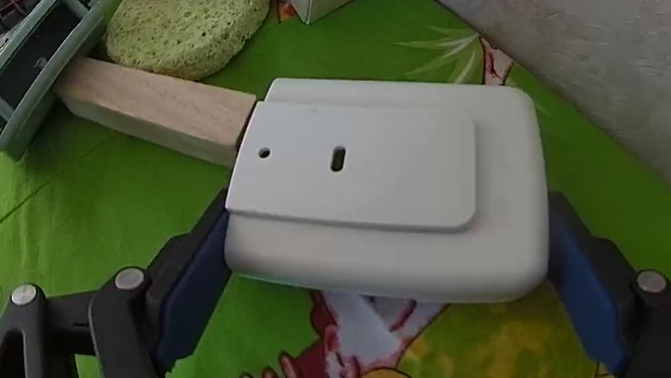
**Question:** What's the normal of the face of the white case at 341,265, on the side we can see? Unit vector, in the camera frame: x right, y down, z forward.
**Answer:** x=-0.19, y=-0.38, z=-0.91

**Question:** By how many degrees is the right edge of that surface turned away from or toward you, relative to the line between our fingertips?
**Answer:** toward by 4°

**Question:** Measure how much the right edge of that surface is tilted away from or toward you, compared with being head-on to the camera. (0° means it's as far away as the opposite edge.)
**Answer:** toward by 10°

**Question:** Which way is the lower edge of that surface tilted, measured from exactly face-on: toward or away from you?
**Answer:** toward

